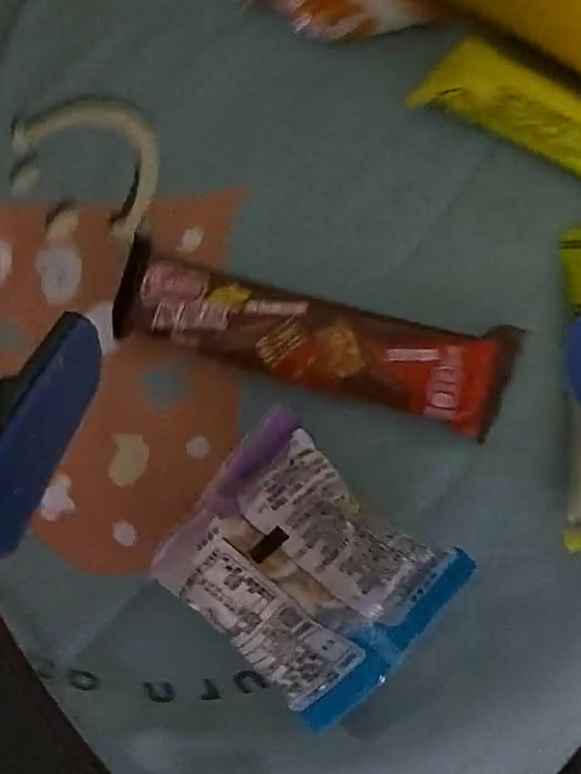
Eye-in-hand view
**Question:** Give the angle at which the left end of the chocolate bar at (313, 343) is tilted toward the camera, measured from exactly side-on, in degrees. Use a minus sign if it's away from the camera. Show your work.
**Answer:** Ends: left (120, 277); right (510, 395)
Axis, right to left (right, down, forward): (-0.93, -0.31, 0.21)
Result: -13

